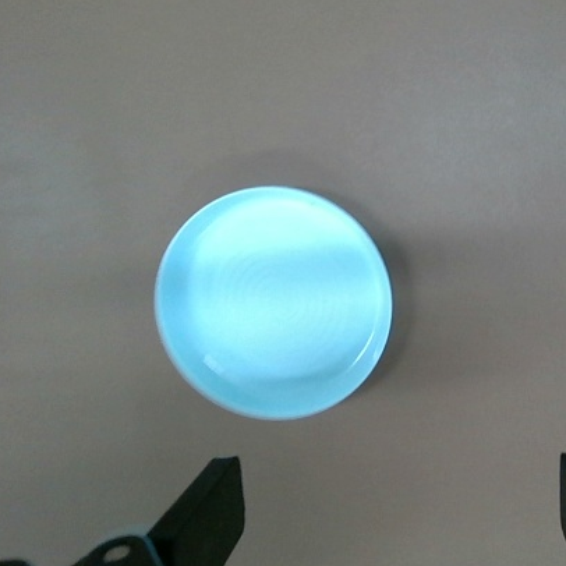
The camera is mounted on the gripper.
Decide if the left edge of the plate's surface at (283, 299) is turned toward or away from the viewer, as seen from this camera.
away from the viewer
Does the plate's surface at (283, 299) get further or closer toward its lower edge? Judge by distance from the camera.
further
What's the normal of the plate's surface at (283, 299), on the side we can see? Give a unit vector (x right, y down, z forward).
[-0.27, 0.16, -0.95]
